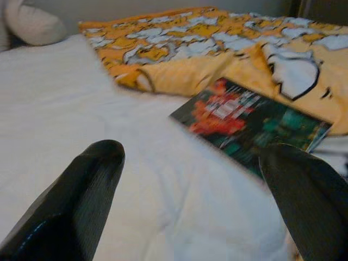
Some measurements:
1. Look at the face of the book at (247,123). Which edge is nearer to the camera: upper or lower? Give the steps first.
Normal (right, down, forward): x=-0.21, y=-0.68, z=-0.71
Result: the lower edge
